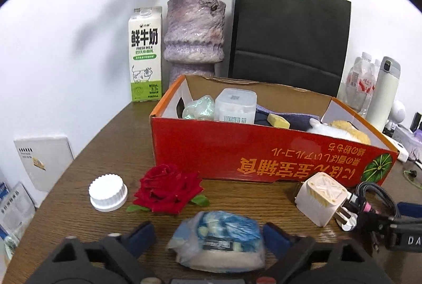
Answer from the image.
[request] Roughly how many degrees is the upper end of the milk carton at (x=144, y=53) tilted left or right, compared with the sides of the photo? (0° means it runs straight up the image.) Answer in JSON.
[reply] {"direction": "left", "degrees": 1}
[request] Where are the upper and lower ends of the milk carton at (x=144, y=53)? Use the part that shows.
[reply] (x=145, y=7) and (x=146, y=101)
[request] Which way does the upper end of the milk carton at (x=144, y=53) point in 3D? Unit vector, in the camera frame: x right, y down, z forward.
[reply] x=0.06, y=-0.88, z=-0.48
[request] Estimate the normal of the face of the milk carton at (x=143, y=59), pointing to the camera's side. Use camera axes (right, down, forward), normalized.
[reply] x=0.17, y=0.48, z=-0.86
